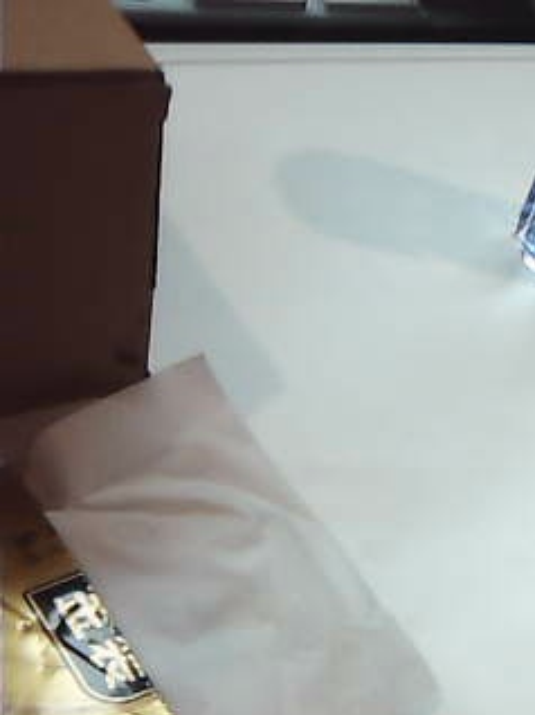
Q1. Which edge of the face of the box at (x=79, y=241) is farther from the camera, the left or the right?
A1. the right edge

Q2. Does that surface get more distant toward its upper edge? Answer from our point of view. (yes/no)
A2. no

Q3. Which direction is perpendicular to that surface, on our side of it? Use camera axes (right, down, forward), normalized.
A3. x=0.45, y=0.69, z=-0.57

